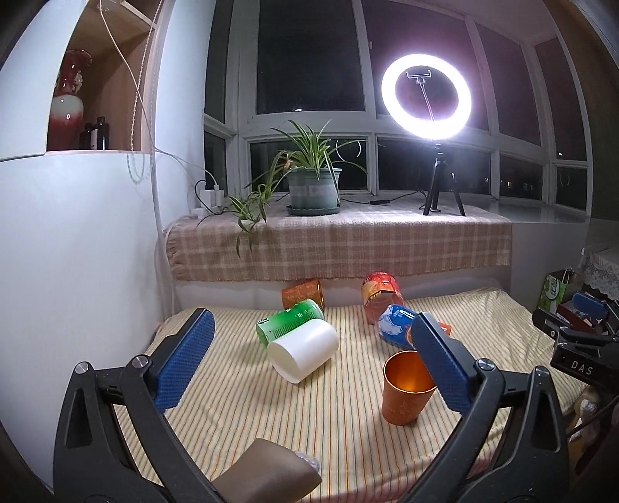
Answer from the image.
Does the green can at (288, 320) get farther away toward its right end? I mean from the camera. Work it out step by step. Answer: Ends: right (318, 303); left (257, 335)
Axis, left to right (right, down, forward): [0.80, -0.33, 0.50]
Result: yes
